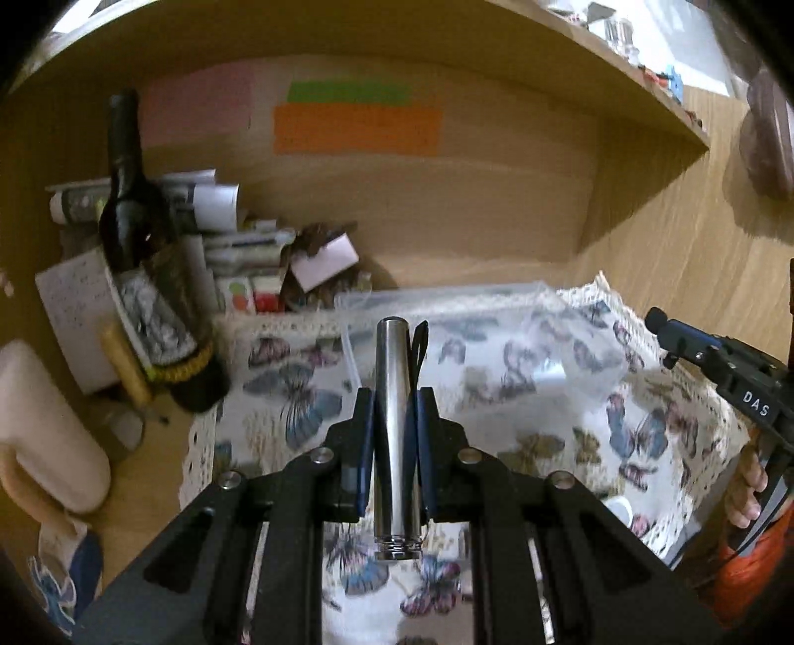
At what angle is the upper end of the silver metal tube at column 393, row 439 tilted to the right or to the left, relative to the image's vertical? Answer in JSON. {"direction": "left", "degrees": 2}
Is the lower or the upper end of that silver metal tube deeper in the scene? Upper.
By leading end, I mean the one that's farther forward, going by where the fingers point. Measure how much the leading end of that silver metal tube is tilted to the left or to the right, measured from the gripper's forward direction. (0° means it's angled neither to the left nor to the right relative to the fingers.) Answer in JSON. {"direction": "left", "degrees": 2}
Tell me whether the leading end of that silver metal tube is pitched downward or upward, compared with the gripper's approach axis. Up.
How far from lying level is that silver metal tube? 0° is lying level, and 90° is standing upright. 11 degrees.
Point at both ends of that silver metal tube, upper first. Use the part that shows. column 389, row 317 and column 398, row 559
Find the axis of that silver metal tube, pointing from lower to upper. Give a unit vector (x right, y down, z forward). x=-0.04, y=-0.75, z=0.66
